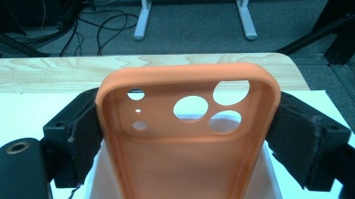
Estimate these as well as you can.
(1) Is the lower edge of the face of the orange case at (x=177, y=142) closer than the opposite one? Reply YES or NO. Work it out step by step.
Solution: Normal (right, down, forward): [0.04, 0.50, -0.86]
Result: NO
